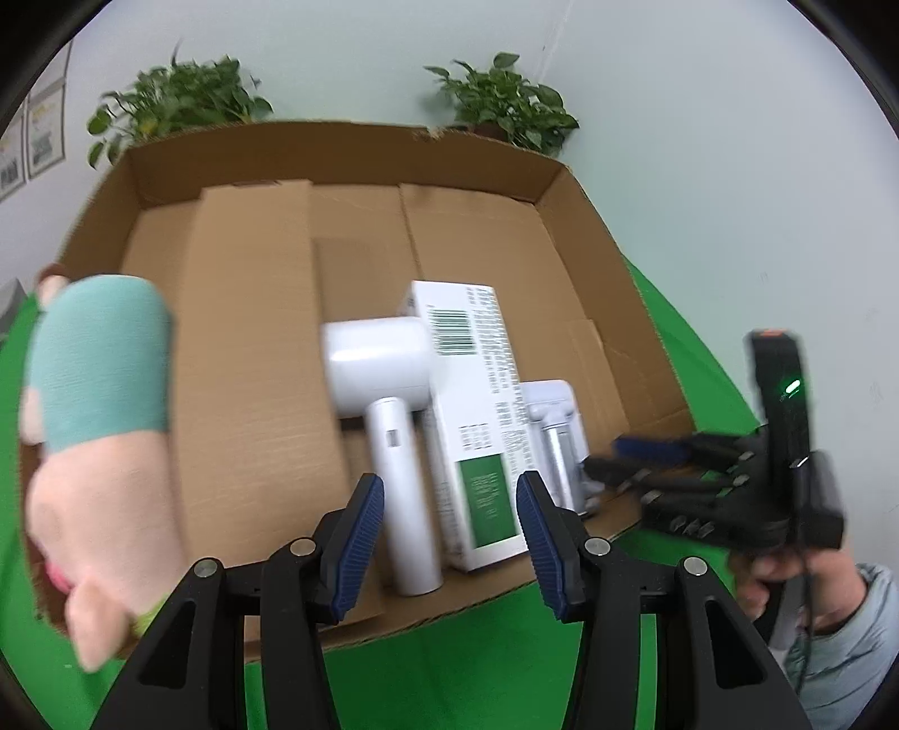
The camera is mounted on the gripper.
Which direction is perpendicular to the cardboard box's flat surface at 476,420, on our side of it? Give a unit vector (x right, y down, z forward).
x=0.38, y=-0.38, z=-0.84

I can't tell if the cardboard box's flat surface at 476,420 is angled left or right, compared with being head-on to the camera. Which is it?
right

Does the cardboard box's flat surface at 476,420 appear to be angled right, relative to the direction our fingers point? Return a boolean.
true

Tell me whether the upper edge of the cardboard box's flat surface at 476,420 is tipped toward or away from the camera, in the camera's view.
away

